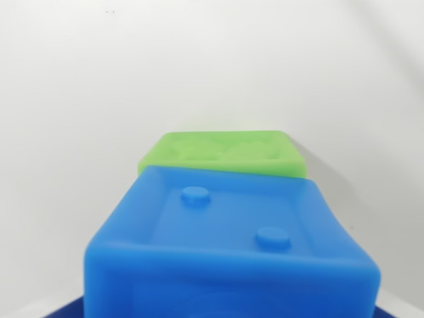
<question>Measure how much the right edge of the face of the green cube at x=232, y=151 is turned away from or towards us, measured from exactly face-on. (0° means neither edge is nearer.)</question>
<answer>0°</answer>
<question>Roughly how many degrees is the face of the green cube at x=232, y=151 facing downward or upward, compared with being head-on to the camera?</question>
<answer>76° upward</answer>
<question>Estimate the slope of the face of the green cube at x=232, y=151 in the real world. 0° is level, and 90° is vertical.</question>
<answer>89°</answer>
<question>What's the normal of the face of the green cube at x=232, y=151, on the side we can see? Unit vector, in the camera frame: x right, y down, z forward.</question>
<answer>x=-0.02, y=-0.96, z=-0.26</answer>
